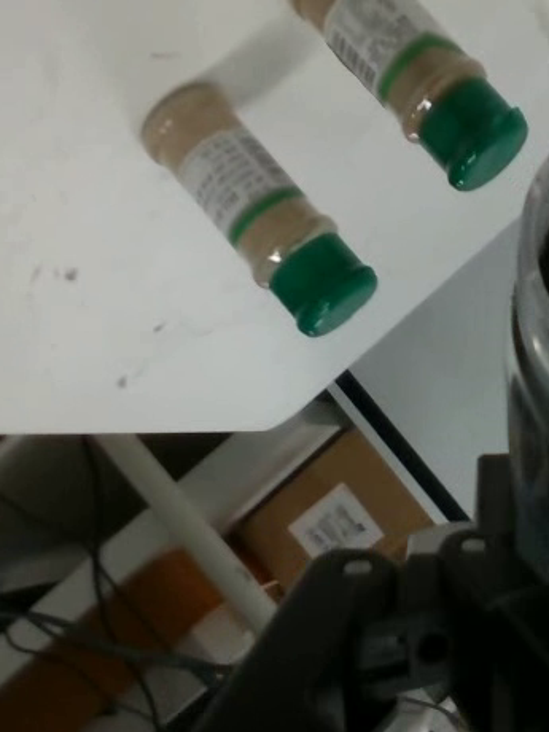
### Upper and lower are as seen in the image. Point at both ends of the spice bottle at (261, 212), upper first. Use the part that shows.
(162, 100) and (351, 315)

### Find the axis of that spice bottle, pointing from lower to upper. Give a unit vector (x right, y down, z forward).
[-0.61, -0.74, 0.29]

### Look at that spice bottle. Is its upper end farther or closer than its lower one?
Farther.

